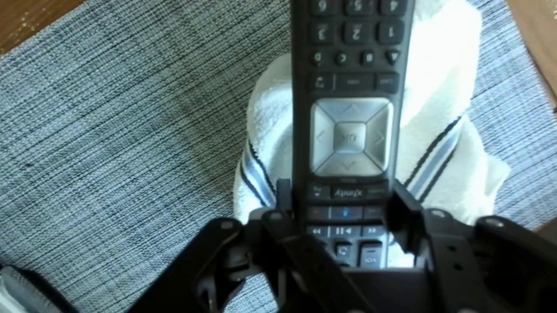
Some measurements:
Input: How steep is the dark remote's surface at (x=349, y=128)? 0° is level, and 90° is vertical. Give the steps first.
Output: Normal (right, down, forward): (0.00, 0.28, -0.96)
Up: (0.02, 0.17, -0.99)
Result: 7°
